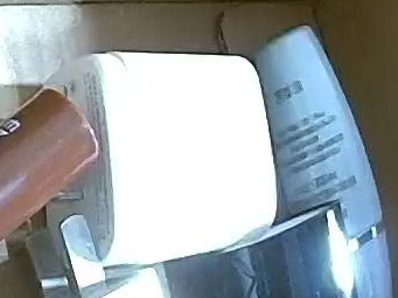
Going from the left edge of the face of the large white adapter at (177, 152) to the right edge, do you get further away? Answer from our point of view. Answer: yes
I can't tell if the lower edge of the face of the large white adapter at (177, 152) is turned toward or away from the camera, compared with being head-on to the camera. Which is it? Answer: toward the camera
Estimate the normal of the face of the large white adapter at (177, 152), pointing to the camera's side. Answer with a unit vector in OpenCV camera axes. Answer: (0.68, -0.21, -0.70)
